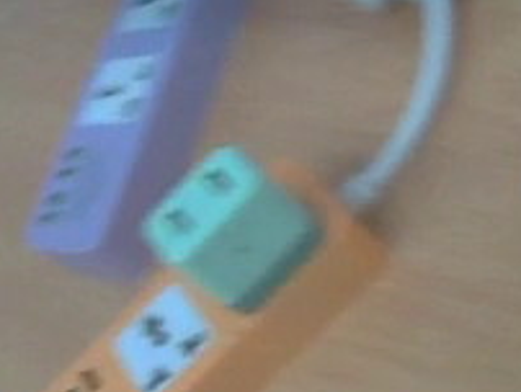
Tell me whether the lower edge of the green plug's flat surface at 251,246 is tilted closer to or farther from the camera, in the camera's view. farther from the camera
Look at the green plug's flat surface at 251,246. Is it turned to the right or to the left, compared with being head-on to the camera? to the right
